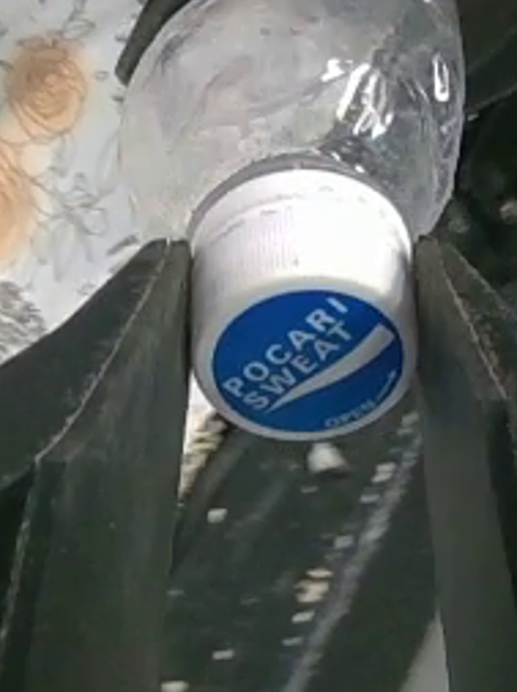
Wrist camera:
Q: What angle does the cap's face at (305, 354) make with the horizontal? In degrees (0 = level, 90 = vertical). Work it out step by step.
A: Normal (right, down, forward): [0.05, 0.64, -0.77]
Up: [0.67, 0.03, -0.74]
Result: 51 degrees.
